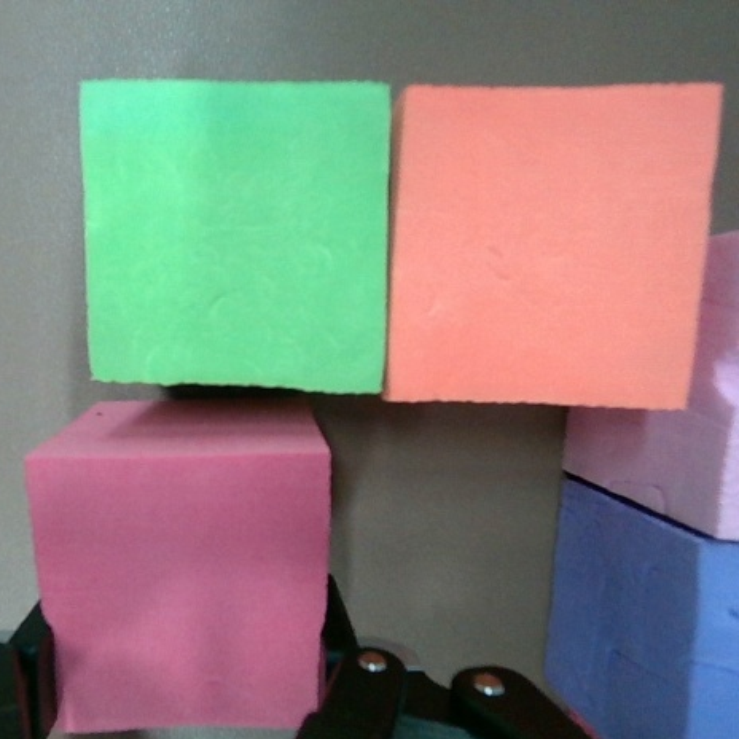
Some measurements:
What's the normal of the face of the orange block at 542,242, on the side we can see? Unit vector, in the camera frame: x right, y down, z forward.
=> (0.17, 0.08, -0.98)
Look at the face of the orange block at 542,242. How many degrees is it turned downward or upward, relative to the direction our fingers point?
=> 1° downward
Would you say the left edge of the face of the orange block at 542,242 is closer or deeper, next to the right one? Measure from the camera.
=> closer
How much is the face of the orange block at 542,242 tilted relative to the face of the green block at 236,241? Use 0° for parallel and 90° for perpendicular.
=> 1°
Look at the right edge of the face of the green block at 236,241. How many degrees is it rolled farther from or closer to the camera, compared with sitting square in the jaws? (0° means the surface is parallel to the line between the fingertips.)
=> 4° closer to the camera
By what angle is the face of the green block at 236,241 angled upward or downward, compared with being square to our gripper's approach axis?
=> 1° downward
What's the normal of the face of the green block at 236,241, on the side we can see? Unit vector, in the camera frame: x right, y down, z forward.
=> (0.15, 0.07, -0.99)
